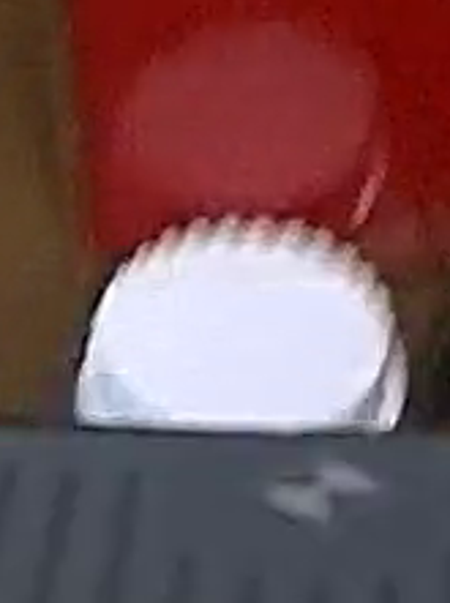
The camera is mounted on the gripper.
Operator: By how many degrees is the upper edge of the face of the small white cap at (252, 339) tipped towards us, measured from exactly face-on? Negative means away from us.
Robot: -37
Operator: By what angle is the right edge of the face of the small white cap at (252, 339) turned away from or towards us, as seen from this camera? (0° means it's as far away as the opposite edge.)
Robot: 2 degrees towards us
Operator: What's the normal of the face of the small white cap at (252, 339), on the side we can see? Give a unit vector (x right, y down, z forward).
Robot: x=-0.03, y=-0.61, z=-0.79
